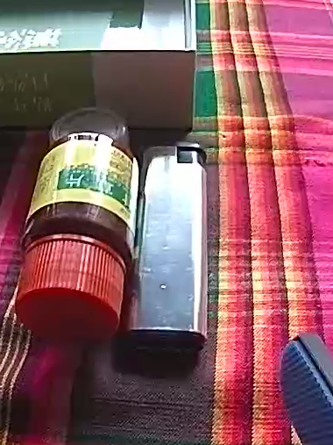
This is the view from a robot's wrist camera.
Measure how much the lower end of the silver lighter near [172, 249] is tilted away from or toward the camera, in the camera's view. 41° toward
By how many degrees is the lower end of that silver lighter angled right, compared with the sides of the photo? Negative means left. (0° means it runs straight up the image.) -3
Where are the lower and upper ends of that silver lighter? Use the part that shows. [166, 356] and [176, 142]
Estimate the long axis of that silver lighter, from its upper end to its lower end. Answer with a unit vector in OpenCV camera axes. x=-0.04, y=0.74, z=-0.67
